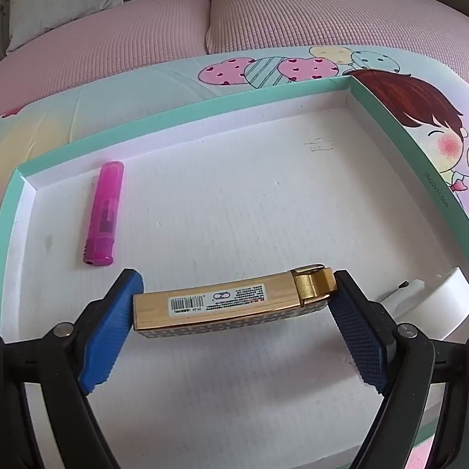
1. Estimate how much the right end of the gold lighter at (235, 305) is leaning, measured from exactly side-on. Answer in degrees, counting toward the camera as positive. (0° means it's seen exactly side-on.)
-2
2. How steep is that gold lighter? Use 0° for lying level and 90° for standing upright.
5 degrees
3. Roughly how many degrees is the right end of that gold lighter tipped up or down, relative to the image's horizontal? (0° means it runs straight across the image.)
Up by 10 degrees
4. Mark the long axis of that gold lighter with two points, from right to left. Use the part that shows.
(335, 281) and (132, 318)
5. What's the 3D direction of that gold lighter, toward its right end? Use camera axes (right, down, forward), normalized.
(0.98, -0.17, 0.07)
